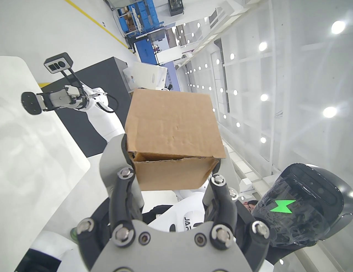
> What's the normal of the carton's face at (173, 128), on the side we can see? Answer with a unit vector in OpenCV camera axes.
(0.12, -0.55, -0.83)
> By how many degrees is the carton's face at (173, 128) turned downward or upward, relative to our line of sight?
upward by 36 deg
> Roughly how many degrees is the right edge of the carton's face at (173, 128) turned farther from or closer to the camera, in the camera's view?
farther from the camera by 7 deg
